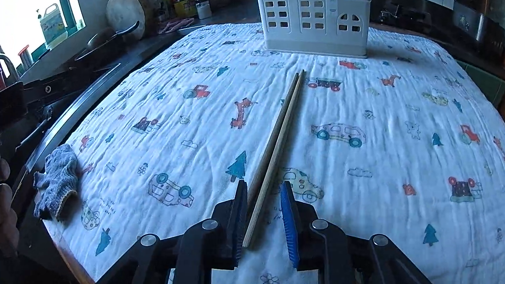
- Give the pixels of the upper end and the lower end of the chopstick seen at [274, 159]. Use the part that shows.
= [302, 69] and [243, 247]
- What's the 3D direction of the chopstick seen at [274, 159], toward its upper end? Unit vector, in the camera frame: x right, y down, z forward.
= (0.32, -0.73, 0.61)
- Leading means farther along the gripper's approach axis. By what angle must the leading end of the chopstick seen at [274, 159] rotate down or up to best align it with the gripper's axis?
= turn it down by 33 degrees
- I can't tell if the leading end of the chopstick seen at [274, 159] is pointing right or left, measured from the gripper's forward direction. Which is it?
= right
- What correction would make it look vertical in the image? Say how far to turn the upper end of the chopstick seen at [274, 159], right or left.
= turn it left by 18 degrees
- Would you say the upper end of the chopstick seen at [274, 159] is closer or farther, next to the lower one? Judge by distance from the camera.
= farther
